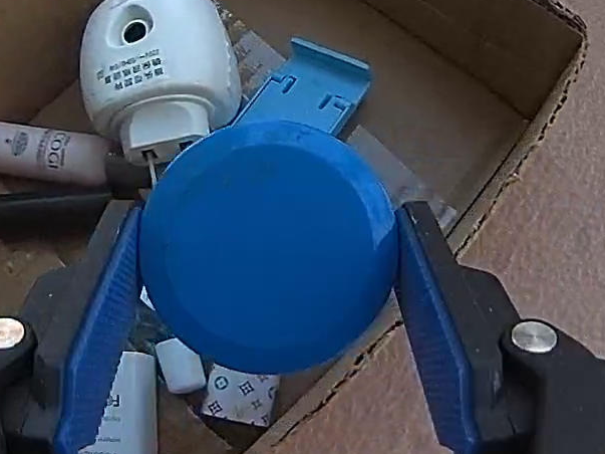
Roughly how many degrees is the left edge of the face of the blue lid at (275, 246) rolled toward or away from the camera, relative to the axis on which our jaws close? 2 degrees away.
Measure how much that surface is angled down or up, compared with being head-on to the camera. 4 degrees down.
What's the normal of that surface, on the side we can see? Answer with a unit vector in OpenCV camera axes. [0.02, 0.04, -1.00]
